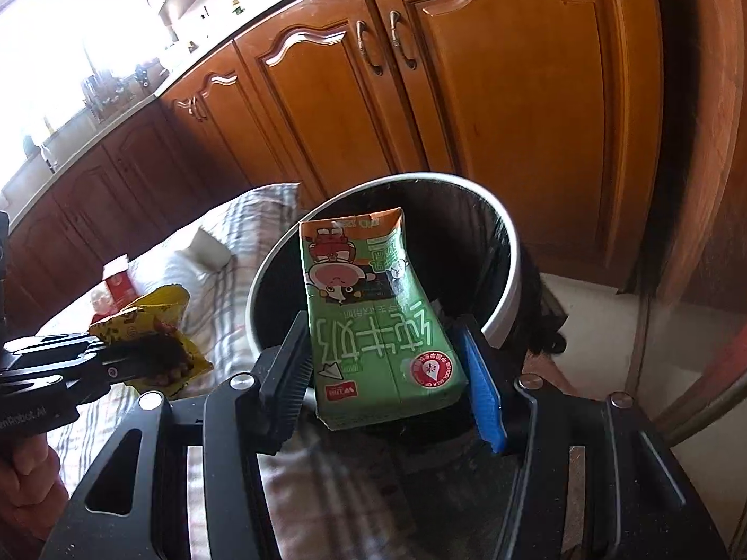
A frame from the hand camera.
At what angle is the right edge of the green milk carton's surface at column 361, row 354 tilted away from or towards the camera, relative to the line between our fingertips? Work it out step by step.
Normal (right, down, forward): x=-0.07, y=-0.60, z=-0.80
Line between the fingertips: x=1.00, y=0.00, z=-0.03
Result: towards by 3°
